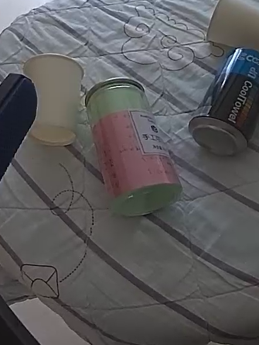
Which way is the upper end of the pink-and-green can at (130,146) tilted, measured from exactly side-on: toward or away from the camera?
Away from the camera
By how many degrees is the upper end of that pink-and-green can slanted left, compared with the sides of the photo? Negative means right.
18
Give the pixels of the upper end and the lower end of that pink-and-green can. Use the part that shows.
(110,78) and (153,212)
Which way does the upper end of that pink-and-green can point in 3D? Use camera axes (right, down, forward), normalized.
(-0.25, -0.88, 0.41)
